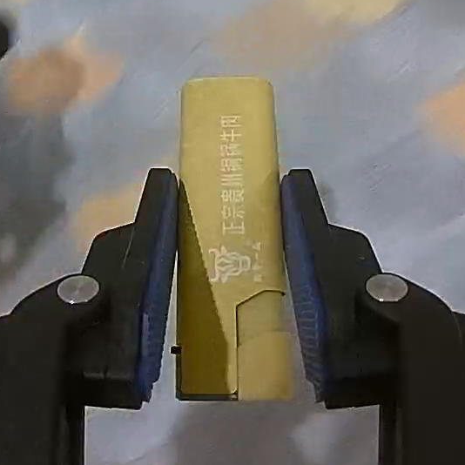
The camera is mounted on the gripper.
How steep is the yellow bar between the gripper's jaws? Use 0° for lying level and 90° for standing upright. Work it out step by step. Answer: Ends: upper (227,77); lower (231,400)
Axis, lower to upper (right, down, forward): x=-0.01, y=-0.94, z=0.33
Up: x=-0.10, y=-0.40, z=-0.91
Result: 5 degrees.
